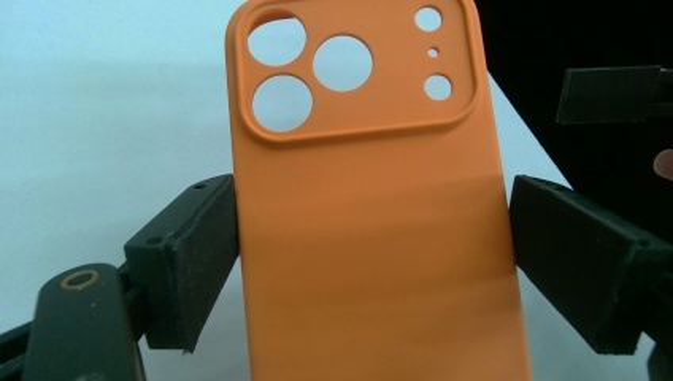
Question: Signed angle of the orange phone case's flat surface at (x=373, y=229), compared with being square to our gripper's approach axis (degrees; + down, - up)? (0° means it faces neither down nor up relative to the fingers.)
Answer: -22

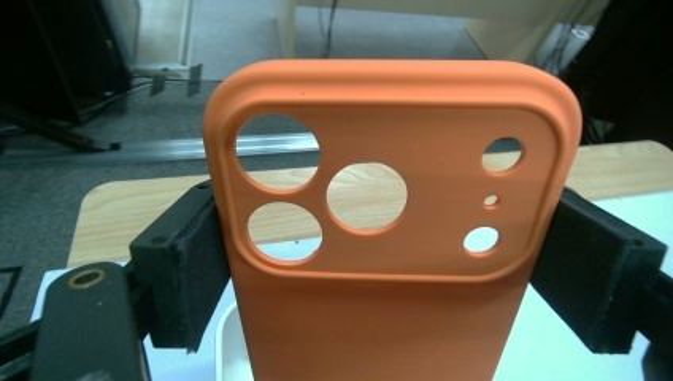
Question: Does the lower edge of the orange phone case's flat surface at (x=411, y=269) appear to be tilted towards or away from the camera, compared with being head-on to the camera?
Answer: Away.

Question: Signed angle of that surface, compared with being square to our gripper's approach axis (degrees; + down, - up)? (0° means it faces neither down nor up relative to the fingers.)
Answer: 8

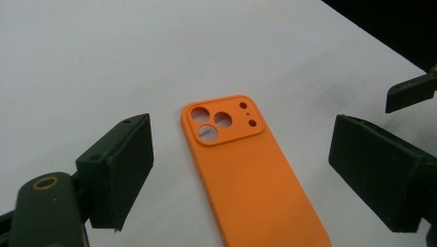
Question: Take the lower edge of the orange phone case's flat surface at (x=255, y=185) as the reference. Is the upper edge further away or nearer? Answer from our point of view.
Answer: Further away.

